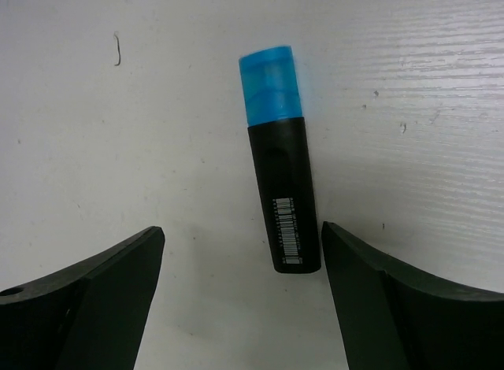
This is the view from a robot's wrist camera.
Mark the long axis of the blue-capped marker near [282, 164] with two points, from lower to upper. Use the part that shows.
[301, 273] and [262, 49]
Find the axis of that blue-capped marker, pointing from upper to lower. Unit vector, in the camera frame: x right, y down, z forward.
[0.18, 0.98, 0.10]
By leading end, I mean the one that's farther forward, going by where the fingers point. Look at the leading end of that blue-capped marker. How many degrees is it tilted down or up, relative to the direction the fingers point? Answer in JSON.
{"direction": "up", "degrees": 47}
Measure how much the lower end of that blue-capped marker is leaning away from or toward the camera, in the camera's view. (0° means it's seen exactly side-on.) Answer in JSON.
{"direction": "away", "degrees": 4}
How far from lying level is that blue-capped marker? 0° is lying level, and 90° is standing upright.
3 degrees
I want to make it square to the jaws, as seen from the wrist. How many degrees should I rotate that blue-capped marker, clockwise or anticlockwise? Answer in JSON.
{"turn": "clockwise", "degrees": 13}
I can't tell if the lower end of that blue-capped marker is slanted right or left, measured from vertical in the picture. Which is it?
right
